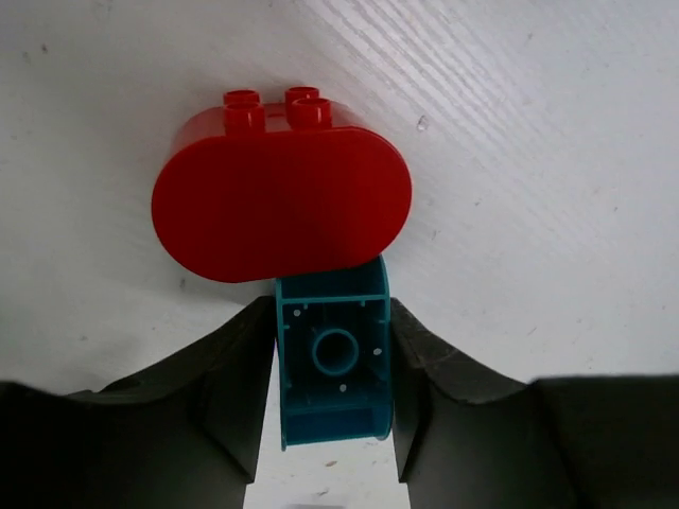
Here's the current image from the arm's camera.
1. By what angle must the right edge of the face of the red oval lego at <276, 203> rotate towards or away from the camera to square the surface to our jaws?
Turn it 12 degrees towards the camera.
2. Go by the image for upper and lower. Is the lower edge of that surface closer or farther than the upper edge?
Farther.
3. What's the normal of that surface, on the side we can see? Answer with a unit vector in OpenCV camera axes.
[0.21, 0.50, -0.84]
